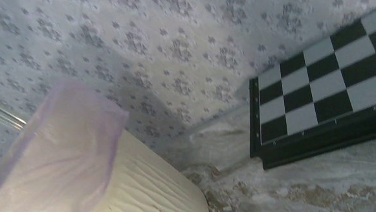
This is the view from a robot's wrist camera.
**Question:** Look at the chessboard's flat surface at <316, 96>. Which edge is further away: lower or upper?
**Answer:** The upper edge

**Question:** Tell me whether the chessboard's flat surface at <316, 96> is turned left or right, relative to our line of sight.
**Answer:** Left

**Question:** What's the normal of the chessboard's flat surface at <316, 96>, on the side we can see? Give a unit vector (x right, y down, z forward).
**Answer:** [-0.67, -0.58, -0.46]

